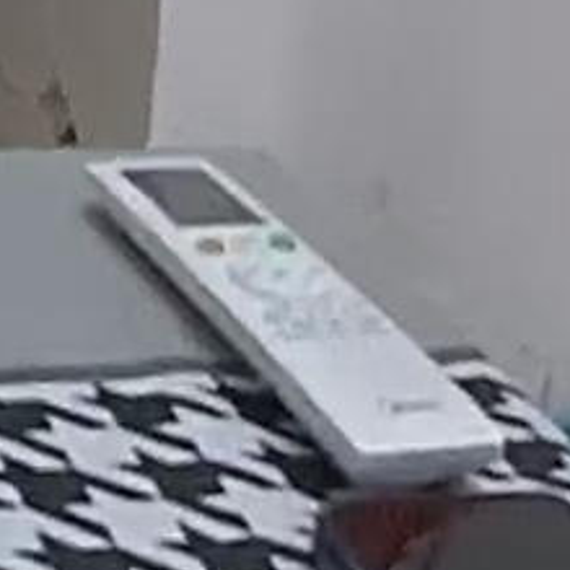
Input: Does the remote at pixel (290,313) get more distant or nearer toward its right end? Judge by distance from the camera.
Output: nearer
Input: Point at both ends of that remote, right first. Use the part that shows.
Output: (464,493) and (106,142)
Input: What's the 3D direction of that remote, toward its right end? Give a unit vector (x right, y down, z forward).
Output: [0.49, 0.43, -0.76]
